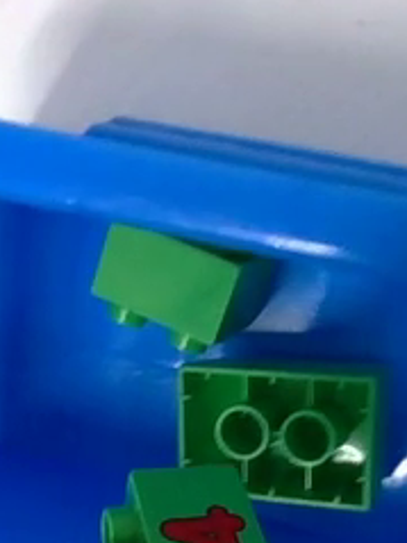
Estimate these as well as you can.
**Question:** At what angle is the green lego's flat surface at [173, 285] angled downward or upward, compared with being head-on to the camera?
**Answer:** 6° downward

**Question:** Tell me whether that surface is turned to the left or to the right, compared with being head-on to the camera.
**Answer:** to the left

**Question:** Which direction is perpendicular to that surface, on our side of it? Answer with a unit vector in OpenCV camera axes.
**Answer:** (-0.30, 0.08, -0.95)

